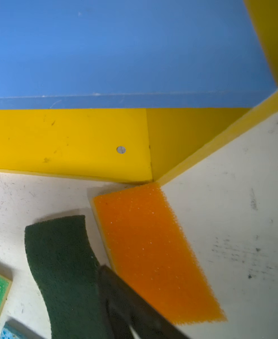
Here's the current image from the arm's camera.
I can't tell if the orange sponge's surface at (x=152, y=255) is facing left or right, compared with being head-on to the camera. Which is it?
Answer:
right
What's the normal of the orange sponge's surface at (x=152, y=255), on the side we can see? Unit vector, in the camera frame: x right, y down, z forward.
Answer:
[0.30, -0.36, -0.88]
